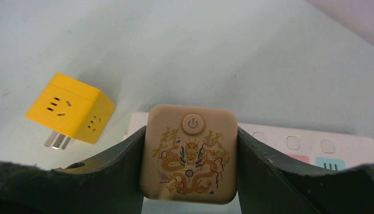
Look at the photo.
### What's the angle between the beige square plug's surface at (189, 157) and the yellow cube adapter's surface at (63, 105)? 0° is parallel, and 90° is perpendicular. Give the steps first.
Normal (right, down, forward): (0.00, -0.29, -0.96)
Other normal: (0.02, -0.33, -0.94)
Result: 3 degrees.

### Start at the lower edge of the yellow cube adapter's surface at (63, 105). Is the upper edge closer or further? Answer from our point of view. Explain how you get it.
Normal (right, down, forward): (0.02, -0.33, -0.94)
Result: Further.

